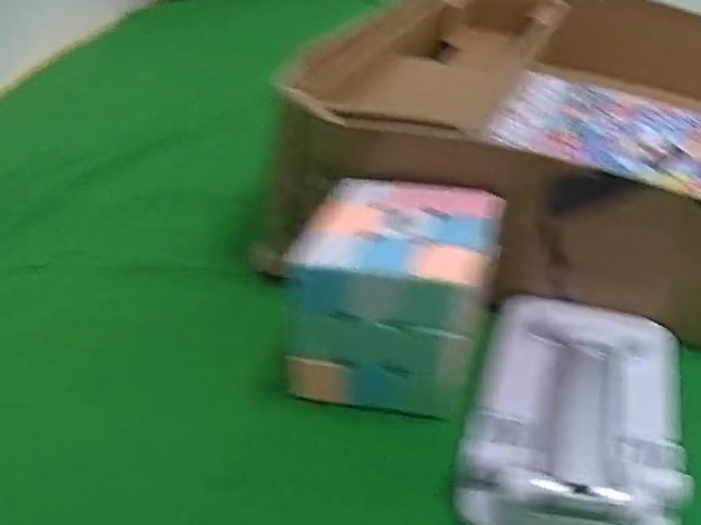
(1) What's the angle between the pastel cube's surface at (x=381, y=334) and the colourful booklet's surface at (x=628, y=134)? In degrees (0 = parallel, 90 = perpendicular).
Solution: 80 degrees
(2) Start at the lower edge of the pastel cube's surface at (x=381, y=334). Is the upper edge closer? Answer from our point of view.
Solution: yep
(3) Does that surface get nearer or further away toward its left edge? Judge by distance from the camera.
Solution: further away
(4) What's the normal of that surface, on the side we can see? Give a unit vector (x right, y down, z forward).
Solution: [-0.30, 0.41, -0.86]
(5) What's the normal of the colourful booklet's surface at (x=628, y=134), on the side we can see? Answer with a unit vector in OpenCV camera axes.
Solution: [-0.03, -0.82, -0.58]
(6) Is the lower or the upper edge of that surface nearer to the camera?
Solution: the lower edge
